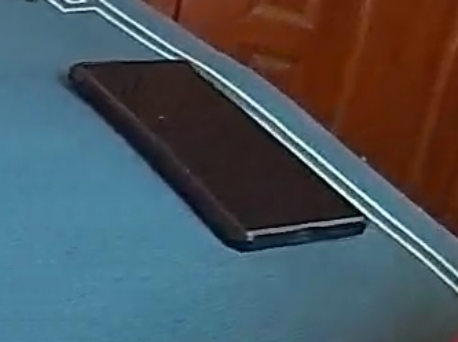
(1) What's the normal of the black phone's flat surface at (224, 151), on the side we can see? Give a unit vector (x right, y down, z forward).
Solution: (0.24, -0.85, -0.47)
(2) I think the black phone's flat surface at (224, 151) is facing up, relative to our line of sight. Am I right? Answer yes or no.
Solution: yes
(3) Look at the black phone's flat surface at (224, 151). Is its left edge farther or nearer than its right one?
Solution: nearer
